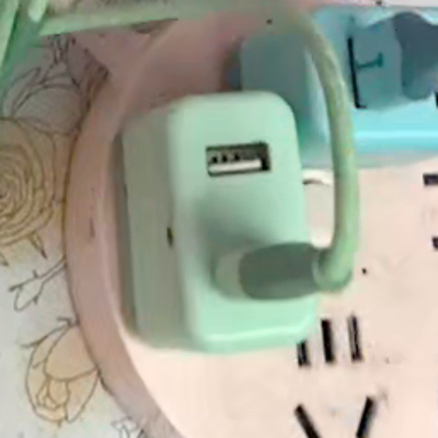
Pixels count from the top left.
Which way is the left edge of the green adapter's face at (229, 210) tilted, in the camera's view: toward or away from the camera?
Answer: toward the camera
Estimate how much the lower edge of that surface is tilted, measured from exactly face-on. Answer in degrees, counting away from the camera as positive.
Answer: -5
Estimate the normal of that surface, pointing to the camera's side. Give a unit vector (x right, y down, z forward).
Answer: (0.29, -0.07, -0.95)
